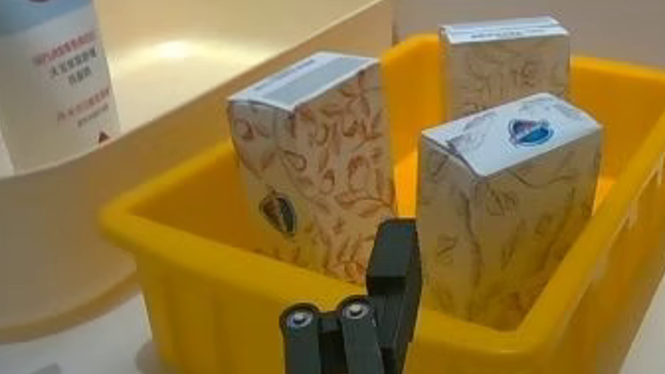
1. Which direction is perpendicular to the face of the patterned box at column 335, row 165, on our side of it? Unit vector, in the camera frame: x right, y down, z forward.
(0.77, 0.18, -0.61)
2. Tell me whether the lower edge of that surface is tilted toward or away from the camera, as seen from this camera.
away from the camera
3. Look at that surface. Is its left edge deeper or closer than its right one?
closer
